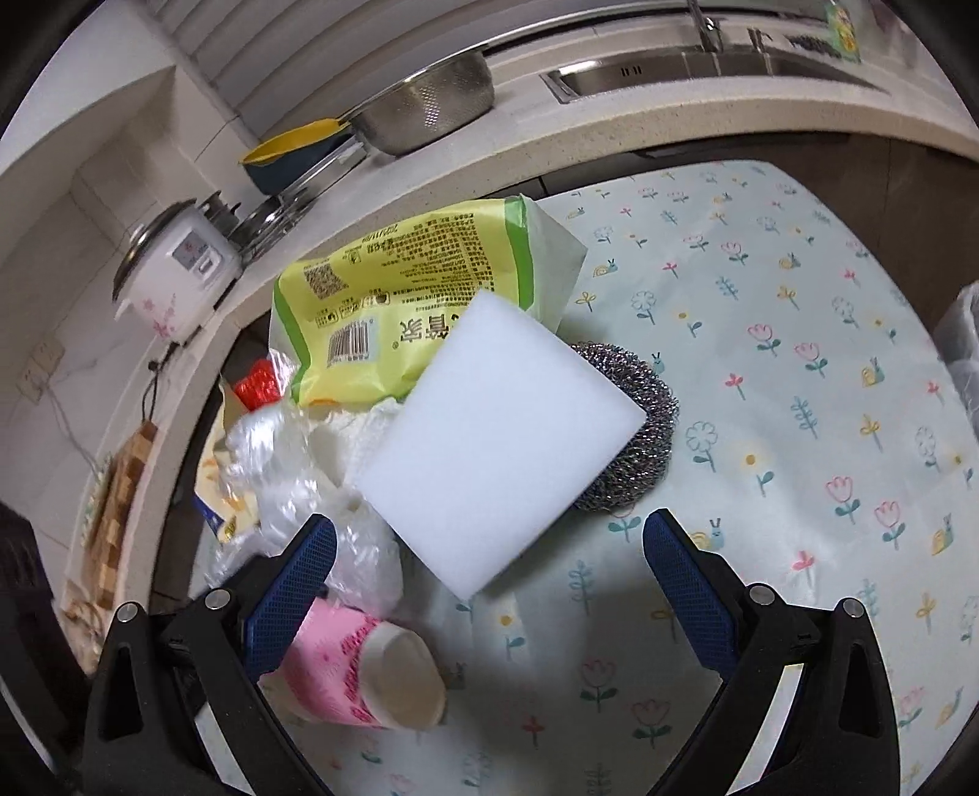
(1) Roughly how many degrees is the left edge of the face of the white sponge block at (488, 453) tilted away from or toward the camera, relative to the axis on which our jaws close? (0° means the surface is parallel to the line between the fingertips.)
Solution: 21° away
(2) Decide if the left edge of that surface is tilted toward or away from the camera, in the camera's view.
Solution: Away
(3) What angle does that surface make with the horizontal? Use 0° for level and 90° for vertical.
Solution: 34°
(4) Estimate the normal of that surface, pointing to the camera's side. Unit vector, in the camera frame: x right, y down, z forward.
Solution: [-0.36, 0.01, -0.93]
